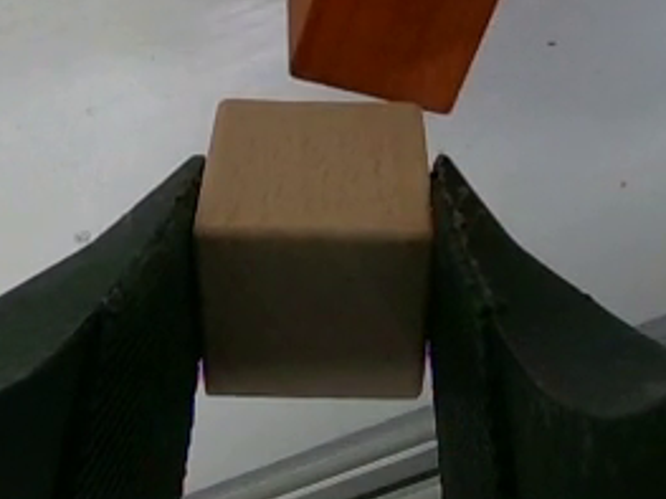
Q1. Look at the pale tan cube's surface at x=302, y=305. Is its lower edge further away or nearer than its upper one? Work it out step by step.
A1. Normal (right, down, forward): (-0.03, 0.59, -0.81)
Result: Further away.

